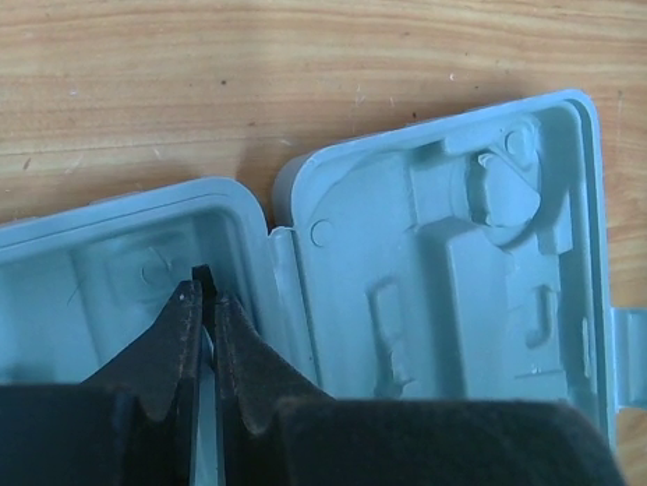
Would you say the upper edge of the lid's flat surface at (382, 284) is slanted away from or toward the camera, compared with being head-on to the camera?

Toward.

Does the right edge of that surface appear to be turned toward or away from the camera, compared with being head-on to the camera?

Away.

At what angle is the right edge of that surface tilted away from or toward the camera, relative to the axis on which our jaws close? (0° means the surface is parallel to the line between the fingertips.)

Away by 16 degrees.

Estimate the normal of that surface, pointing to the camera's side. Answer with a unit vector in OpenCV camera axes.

[0.45, 0.12, -0.89]

